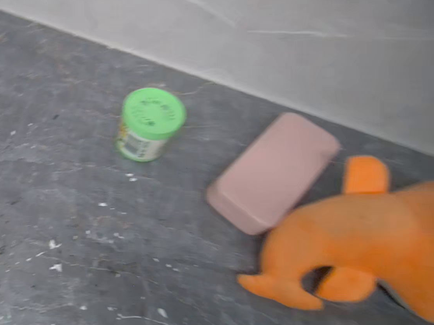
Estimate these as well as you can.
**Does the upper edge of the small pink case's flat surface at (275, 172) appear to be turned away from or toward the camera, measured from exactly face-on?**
away

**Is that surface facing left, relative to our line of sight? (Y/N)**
N

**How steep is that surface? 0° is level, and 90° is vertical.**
1 degree

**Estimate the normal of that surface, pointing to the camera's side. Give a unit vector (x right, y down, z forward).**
x=0.44, y=-0.58, z=-0.69

